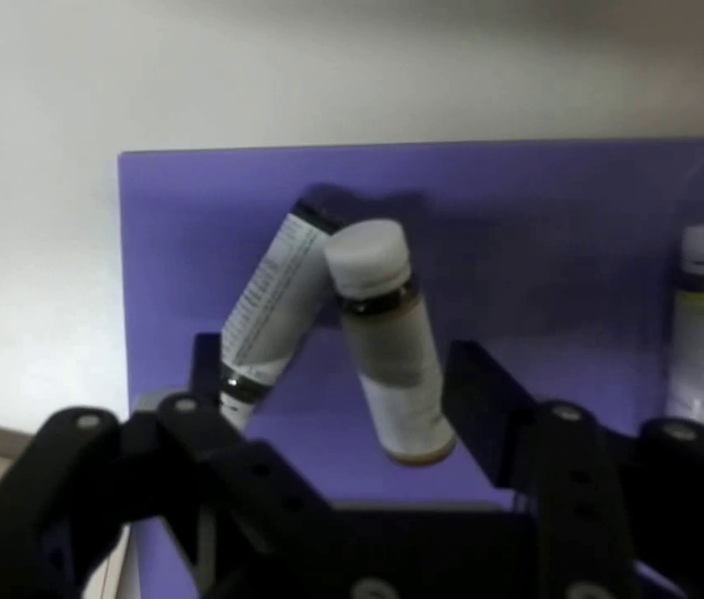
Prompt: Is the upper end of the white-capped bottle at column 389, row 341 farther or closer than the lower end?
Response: closer

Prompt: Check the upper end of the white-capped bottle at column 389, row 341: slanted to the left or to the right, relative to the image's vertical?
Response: left

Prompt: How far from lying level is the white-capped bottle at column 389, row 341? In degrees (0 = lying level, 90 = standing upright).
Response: 9°

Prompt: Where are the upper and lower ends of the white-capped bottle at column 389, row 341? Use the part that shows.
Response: column 362, row 221 and column 417, row 466

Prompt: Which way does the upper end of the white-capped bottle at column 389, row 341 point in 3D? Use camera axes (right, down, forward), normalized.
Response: [-0.21, -0.91, -0.35]

